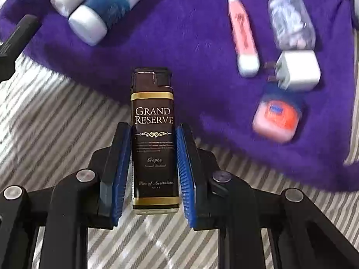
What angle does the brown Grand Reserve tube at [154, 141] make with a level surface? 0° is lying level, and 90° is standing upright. 3 deg
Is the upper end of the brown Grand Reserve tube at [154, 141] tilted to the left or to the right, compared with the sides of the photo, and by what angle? 1 deg left
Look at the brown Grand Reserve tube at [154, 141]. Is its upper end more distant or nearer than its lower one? more distant
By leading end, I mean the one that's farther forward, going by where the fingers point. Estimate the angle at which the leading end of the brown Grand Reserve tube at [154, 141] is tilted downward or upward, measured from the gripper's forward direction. 48 deg up
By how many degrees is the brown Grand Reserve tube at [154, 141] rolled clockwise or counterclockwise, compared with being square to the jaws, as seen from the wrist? 2 deg CCW
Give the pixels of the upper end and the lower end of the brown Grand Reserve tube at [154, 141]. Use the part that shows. [152, 68] and [155, 213]
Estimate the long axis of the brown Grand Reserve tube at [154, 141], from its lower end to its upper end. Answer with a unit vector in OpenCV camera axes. (-0.06, -0.98, 0.20)
